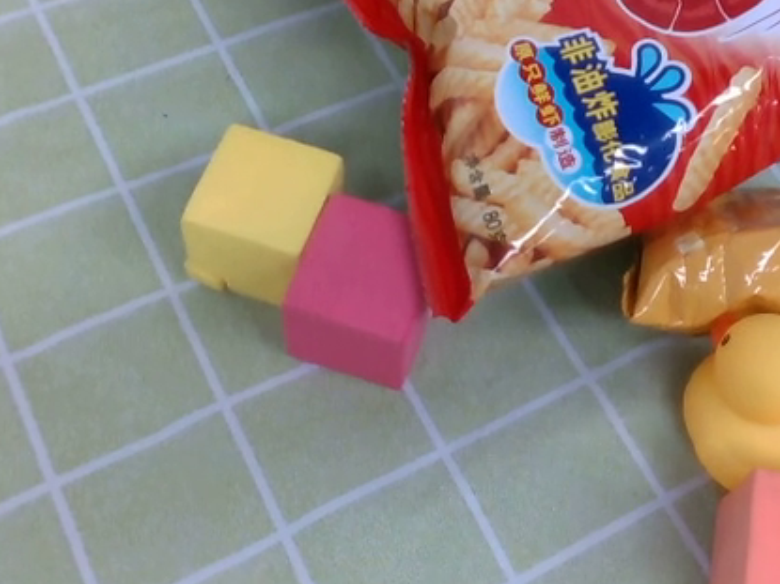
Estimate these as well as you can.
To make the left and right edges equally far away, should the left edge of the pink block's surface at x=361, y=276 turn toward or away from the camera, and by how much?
turn it toward the camera by 2 deg
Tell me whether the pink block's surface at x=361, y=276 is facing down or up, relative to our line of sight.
up
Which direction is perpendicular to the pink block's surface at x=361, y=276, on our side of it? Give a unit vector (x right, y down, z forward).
[-0.01, -0.43, -0.90]
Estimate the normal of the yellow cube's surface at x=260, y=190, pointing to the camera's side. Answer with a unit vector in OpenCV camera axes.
[0.02, -0.44, -0.90]
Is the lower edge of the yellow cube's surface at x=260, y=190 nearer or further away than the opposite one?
nearer
